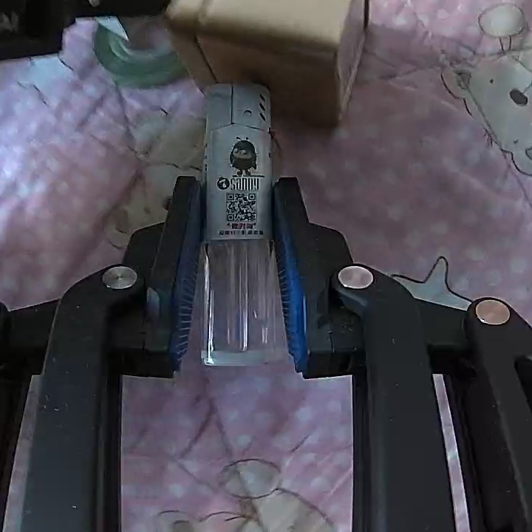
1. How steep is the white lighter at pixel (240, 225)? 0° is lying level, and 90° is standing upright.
7°
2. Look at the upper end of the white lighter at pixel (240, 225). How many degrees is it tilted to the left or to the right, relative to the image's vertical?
3° left
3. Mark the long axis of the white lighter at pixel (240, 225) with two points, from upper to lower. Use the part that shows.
(234, 84) and (246, 365)
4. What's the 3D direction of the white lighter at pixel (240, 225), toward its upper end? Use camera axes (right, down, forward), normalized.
[-0.05, -1.00, -0.03]
